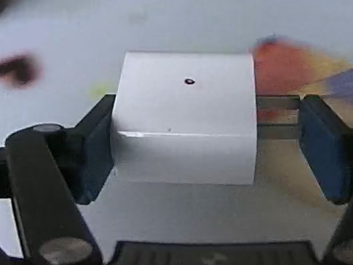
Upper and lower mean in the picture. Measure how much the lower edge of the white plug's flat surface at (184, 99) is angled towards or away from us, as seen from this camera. Towards us by 41 degrees
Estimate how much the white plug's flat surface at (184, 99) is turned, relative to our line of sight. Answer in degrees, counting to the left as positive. 3
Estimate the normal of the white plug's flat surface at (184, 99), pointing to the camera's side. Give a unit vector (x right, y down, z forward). x=-0.05, y=-0.60, z=-0.80
